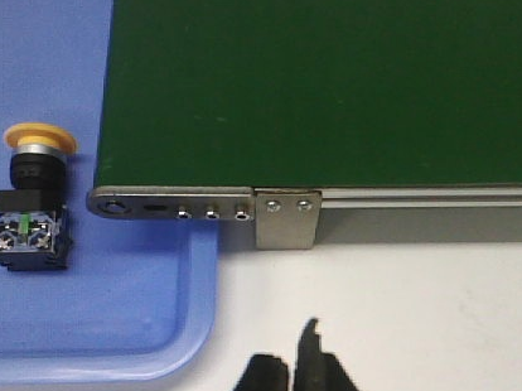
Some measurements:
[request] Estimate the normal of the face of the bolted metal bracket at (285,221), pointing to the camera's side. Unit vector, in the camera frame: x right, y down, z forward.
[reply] [0.02, 0.88, -0.48]
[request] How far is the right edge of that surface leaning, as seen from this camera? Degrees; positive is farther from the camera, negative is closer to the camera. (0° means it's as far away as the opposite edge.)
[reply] 5
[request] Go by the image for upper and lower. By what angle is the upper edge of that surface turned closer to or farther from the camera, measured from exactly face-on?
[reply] Closer by 64°.
